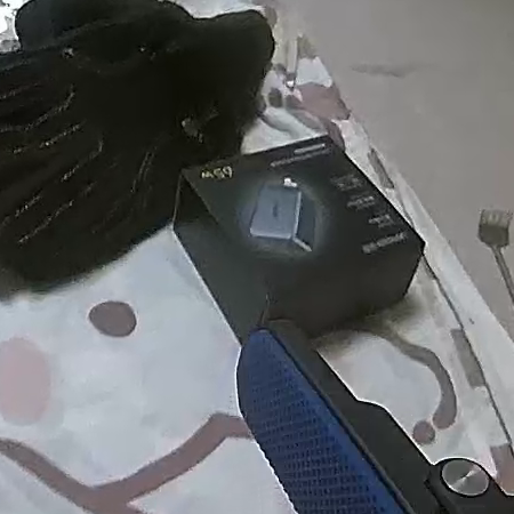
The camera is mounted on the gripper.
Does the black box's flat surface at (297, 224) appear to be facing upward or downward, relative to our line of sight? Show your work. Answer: Normal (right, down, forward): x=0.18, y=-0.67, z=-0.72
Result: Upward.
